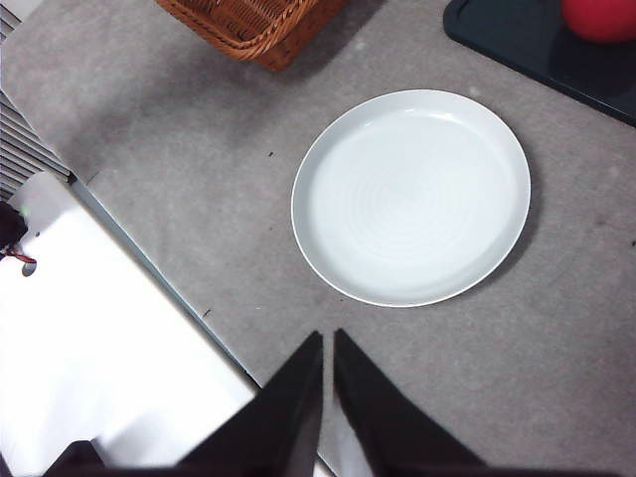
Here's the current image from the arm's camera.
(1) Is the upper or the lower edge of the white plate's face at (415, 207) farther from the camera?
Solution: Upper.
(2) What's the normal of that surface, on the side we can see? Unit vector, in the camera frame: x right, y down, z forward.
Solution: (-0.32, -0.32, -0.89)
